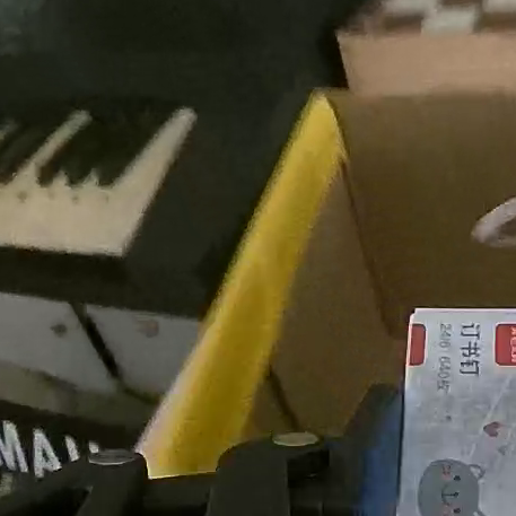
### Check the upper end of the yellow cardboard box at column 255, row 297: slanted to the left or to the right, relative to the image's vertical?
right

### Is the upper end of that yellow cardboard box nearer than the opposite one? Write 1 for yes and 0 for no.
0

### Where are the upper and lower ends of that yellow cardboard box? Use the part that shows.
column 337, row 109 and column 179, row 488

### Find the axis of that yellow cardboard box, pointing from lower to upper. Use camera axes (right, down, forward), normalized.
(0.30, -0.66, 0.69)

